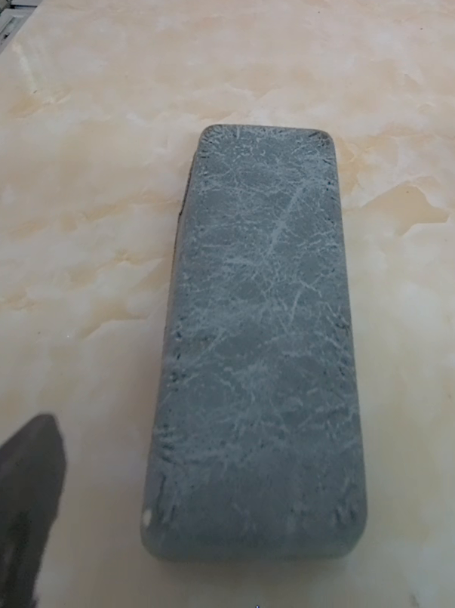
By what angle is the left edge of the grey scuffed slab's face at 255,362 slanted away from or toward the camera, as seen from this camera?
3 degrees toward
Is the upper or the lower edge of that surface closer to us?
lower
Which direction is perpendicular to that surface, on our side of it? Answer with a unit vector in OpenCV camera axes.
(0.01, -0.49, -0.87)
